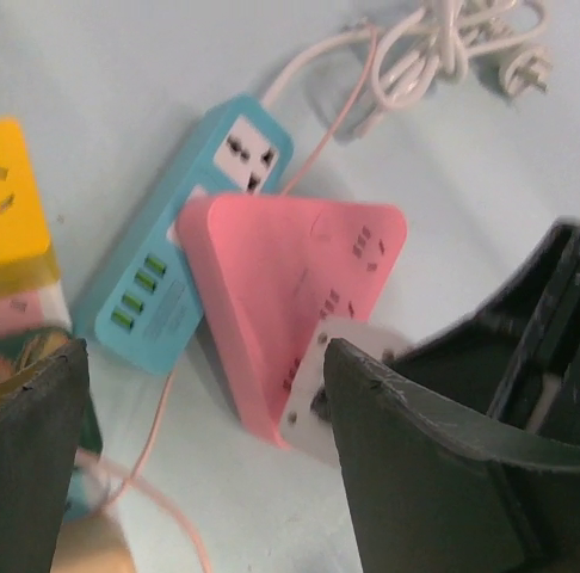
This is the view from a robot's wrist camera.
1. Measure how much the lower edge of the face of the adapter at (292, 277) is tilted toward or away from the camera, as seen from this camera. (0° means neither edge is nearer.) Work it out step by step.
Normal (right, down, forward): (0.59, -0.04, -0.81)
Result: 4° toward
